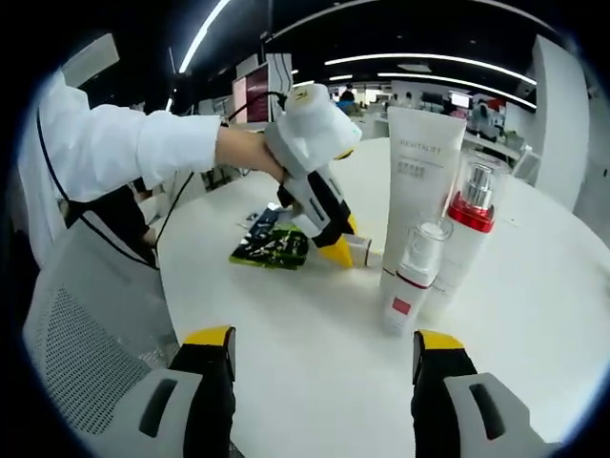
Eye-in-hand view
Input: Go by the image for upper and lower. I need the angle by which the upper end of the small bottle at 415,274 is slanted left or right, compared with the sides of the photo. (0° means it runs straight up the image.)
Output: right by 21 degrees
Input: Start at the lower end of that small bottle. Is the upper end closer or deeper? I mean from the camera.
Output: closer
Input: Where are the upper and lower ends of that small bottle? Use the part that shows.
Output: 435,216 and 390,331
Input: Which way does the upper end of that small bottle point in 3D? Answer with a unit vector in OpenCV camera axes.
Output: x=-0.04, y=-0.87, z=-0.50
